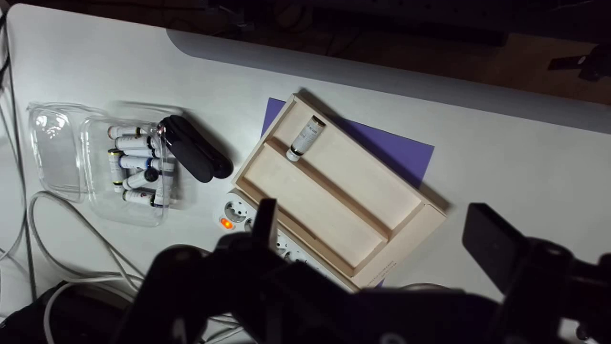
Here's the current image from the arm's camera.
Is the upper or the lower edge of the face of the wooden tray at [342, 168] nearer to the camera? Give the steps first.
Normal (right, down, forward): x=-0.25, y=0.29, z=-0.92
Result: The upper edge
